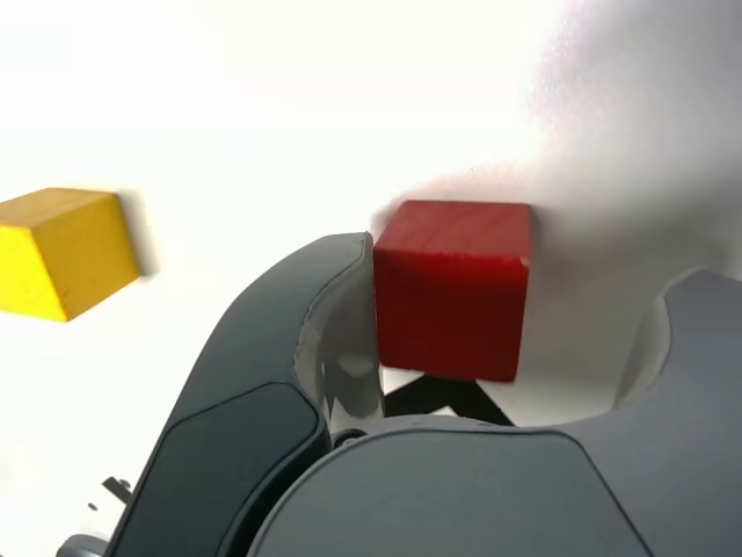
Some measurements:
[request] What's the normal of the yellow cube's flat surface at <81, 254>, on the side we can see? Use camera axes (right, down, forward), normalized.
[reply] (0.96, 0.09, -0.27)
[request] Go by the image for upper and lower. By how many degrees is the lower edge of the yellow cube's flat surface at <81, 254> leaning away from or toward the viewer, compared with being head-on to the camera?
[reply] Away by 5 deg
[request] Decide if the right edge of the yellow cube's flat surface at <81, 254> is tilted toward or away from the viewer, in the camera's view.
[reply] Away
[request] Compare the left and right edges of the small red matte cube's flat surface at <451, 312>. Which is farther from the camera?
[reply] Left
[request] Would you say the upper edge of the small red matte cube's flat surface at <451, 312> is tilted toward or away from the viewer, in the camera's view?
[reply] Toward
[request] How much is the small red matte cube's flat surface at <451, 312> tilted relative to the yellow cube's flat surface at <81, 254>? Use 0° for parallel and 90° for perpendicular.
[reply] 88 deg
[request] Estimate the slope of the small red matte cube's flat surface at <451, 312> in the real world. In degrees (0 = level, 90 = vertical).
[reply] 2 deg
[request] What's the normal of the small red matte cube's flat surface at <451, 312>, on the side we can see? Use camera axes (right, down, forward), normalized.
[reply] (-0.32, 0.44, -0.84)
